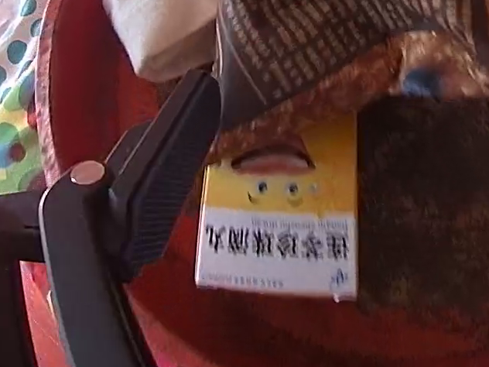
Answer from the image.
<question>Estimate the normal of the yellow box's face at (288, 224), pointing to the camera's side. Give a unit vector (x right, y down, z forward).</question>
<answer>(-0.19, -0.24, -0.95)</answer>
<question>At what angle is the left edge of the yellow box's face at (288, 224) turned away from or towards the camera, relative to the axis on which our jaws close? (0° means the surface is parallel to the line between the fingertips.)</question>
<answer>0 degrees</answer>
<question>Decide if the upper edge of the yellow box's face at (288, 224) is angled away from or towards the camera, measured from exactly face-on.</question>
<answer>away</answer>
